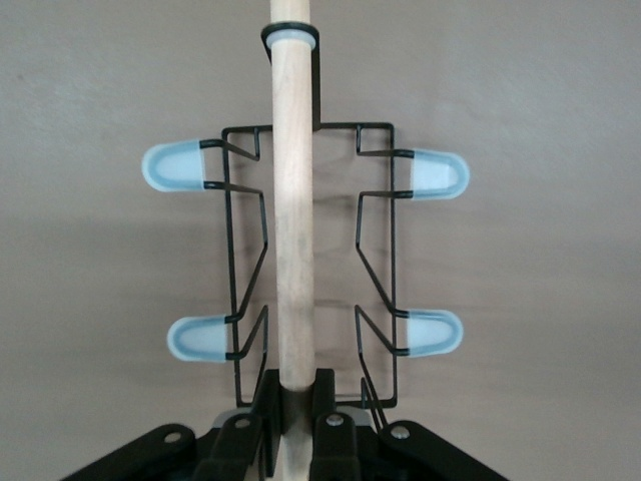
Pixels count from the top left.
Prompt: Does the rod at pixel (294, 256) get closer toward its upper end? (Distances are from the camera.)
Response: yes

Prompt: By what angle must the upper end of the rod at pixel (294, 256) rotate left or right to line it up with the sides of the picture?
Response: turn it 1 degree right

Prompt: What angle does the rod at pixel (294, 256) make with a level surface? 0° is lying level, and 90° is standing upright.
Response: 3 degrees

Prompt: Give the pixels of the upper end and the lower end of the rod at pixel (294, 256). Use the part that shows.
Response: (291, 39) and (298, 480)

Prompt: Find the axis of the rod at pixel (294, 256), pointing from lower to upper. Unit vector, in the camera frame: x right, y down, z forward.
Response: x=-0.01, y=-0.99, z=-0.11

